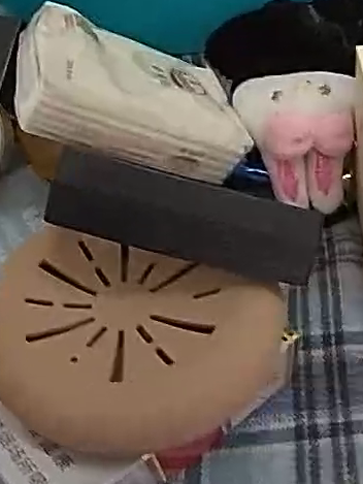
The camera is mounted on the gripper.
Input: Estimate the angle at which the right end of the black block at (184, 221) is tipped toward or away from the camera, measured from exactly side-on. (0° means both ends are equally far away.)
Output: 8° away from the camera
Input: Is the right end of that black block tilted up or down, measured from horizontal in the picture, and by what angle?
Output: 16° down
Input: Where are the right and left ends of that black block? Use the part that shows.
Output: (317, 257) and (53, 179)
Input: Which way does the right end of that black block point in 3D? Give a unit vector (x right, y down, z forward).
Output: [0.95, 0.27, 0.14]
